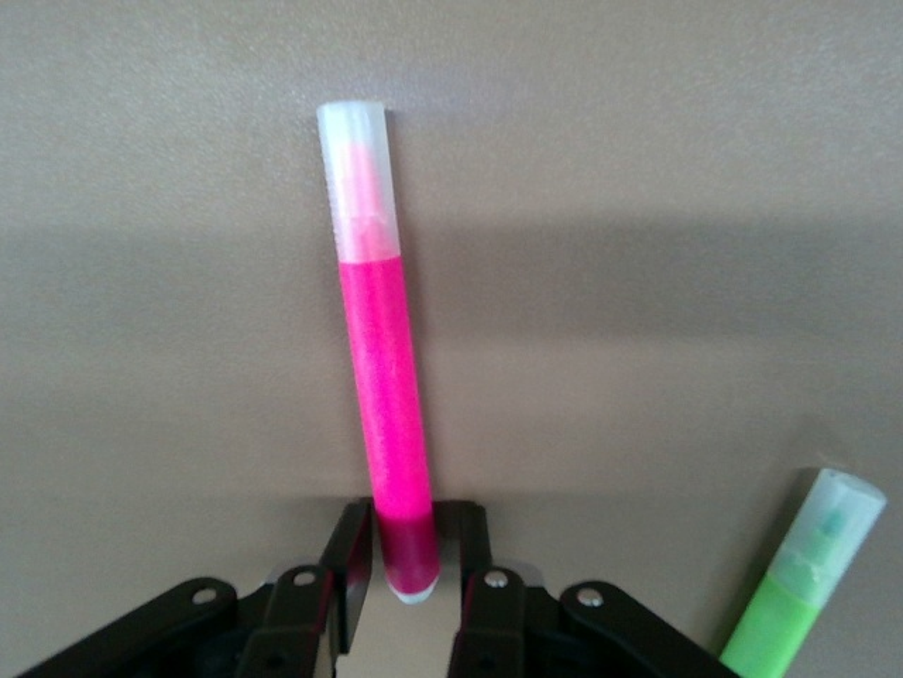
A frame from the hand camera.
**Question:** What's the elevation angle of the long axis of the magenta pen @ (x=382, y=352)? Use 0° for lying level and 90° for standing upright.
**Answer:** 2 degrees

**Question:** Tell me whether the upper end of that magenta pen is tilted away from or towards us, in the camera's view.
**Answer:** towards us

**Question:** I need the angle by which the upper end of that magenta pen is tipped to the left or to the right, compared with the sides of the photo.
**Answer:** to the left by 7 degrees

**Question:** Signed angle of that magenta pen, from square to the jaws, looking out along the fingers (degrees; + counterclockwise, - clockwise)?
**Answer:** 5

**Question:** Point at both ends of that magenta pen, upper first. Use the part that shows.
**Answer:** (x=350, y=102) and (x=416, y=602)

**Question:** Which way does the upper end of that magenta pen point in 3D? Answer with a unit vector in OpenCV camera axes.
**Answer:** (-0.10, -0.97, -0.22)

